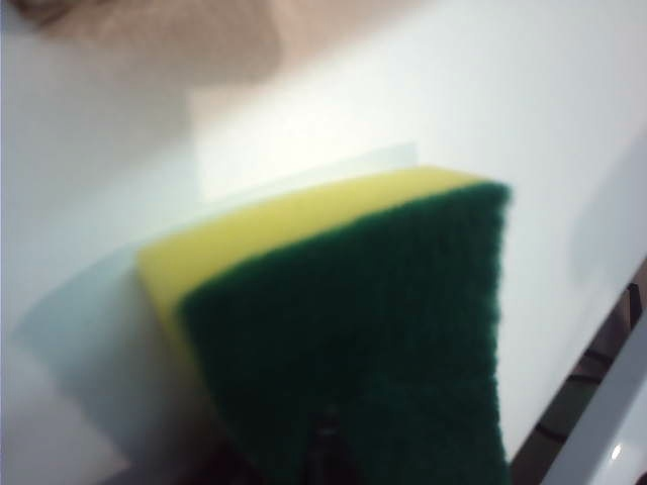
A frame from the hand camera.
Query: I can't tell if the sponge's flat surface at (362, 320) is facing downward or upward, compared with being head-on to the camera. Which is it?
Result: Downward
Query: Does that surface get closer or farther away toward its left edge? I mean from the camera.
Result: Closer
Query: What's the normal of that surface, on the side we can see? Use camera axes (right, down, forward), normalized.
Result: (0.56, 0.10, -0.82)
